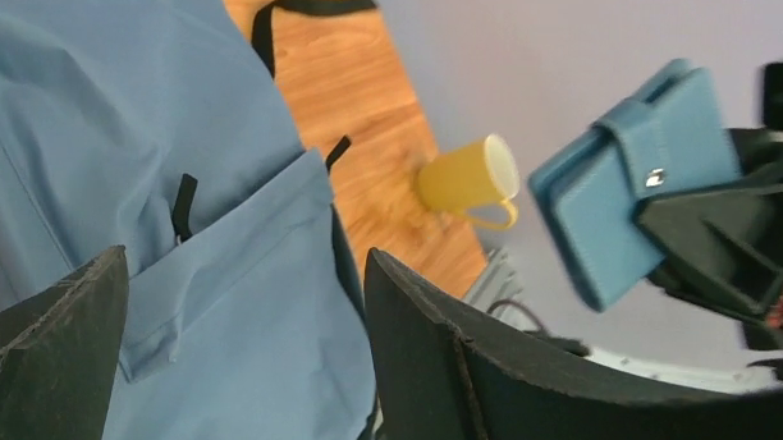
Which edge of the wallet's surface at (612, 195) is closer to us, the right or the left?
Left
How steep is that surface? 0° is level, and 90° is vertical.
38 degrees
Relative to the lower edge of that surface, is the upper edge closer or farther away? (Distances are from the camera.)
Closer
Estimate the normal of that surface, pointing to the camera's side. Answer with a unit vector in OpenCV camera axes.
x=0.51, y=0.22, z=-0.83
